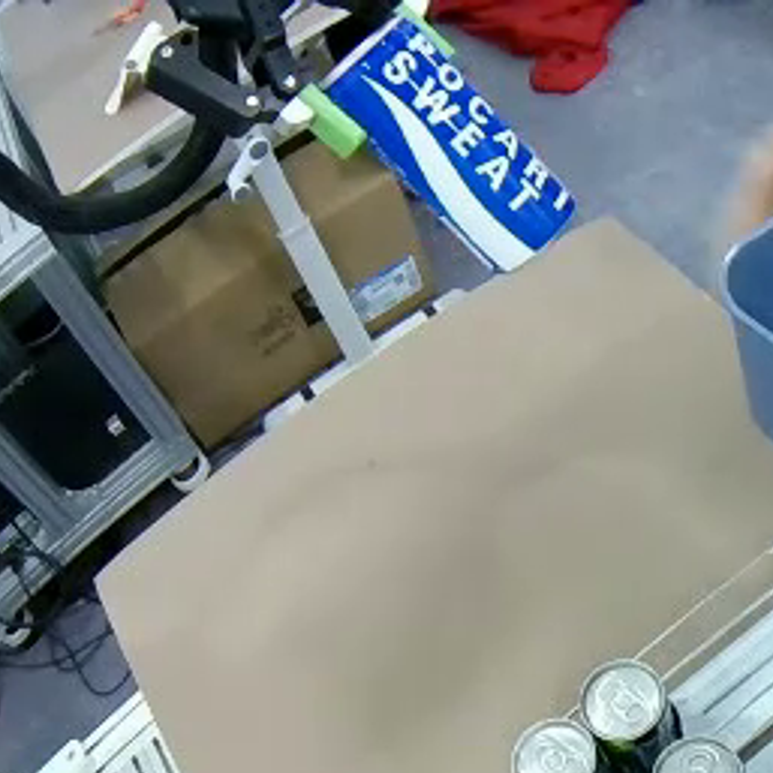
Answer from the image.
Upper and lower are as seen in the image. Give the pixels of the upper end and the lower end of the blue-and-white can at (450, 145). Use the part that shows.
(360, 45) and (540, 248)
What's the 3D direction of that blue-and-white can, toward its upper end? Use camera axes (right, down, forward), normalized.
(-0.70, -0.66, -0.28)
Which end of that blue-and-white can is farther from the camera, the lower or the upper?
Lower.
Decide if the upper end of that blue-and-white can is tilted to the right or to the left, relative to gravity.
Left.
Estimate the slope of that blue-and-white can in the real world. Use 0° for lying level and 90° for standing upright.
59 degrees.
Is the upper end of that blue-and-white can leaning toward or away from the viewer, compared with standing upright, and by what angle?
22 degrees away.
